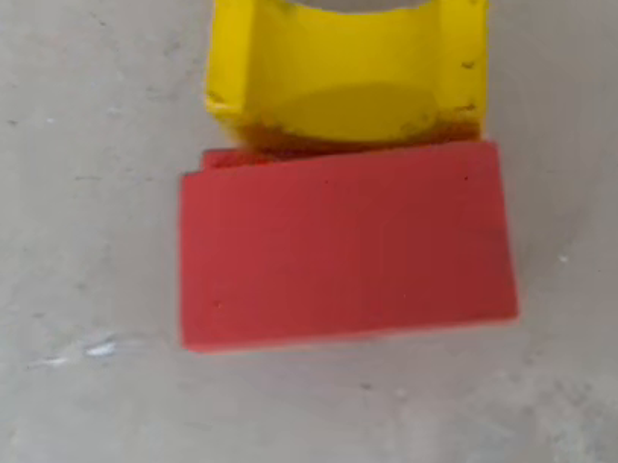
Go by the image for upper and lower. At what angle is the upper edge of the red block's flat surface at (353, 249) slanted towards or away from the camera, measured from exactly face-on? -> away by 7 degrees
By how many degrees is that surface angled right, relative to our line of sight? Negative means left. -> -5
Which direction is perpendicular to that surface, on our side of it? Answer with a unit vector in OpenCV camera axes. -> x=-0.13, y=-0.14, z=-0.98
